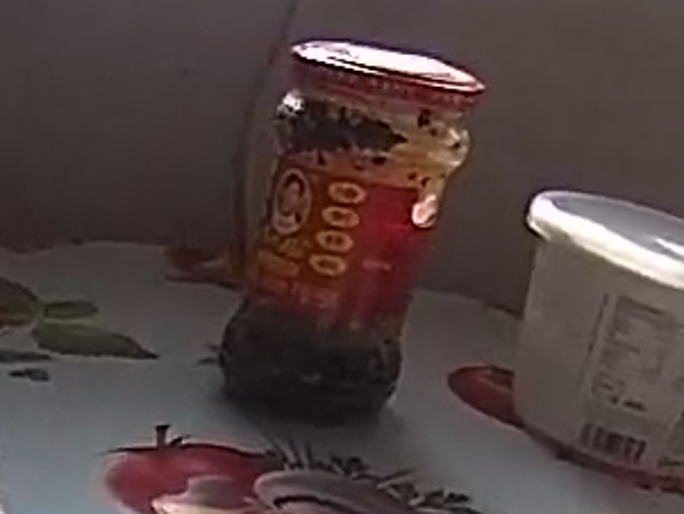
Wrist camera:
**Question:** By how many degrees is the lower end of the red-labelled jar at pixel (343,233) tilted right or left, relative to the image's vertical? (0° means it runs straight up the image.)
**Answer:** 13° left

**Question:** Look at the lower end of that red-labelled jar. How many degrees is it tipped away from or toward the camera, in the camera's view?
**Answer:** 14° away from the camera

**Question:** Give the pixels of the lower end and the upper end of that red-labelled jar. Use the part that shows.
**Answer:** (300,421) and (389,47)

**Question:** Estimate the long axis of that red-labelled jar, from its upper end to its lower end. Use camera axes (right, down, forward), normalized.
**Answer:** x=-0.20, y=0.95, z=0.26

